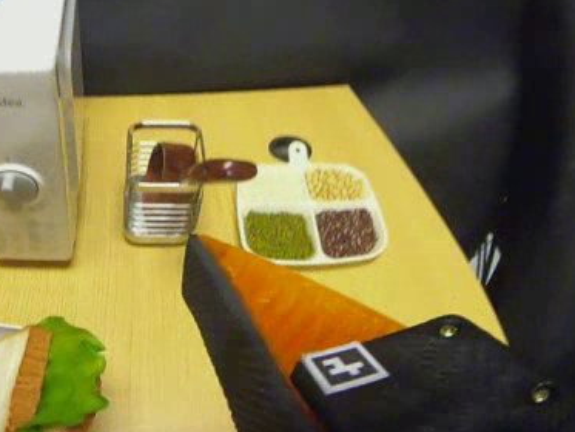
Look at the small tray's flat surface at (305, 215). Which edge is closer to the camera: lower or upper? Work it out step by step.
Normal (right, down, forward): (0.16, -0.66, -0.73)
Result: Lower
